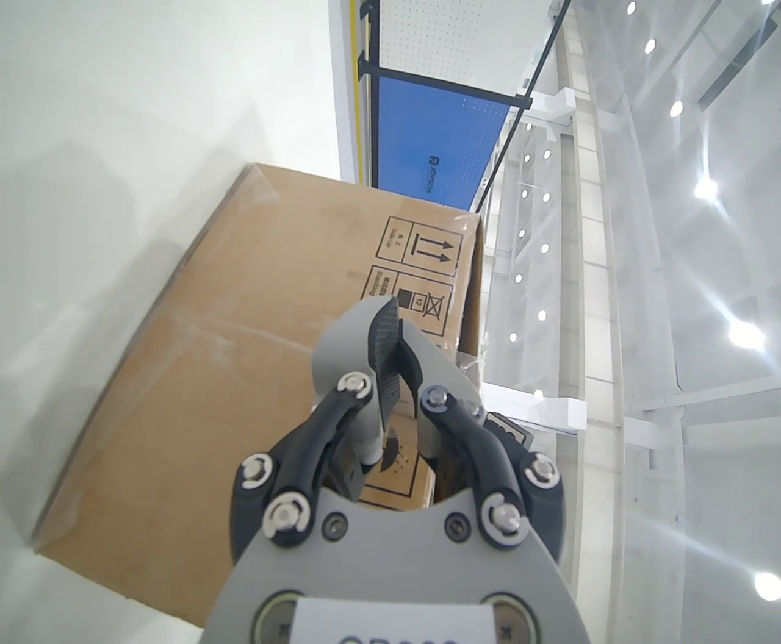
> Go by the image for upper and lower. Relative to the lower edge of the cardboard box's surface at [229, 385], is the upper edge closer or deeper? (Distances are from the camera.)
deeper
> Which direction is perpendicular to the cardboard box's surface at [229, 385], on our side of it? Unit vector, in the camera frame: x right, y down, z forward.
[0.05, -0.38, -0.92]
